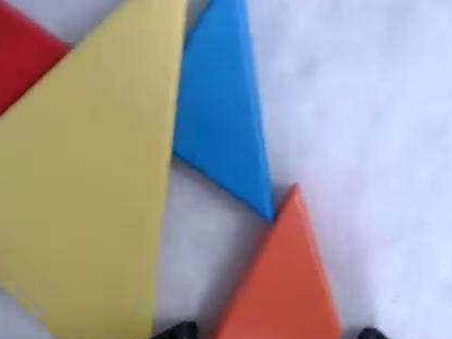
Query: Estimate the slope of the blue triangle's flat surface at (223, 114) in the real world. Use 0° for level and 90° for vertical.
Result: 2 degrees.
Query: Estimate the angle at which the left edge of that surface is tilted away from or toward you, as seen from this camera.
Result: 4 degrees away.
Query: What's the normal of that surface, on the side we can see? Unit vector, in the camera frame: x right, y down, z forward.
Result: [-0.06, 0.21, -0.98]
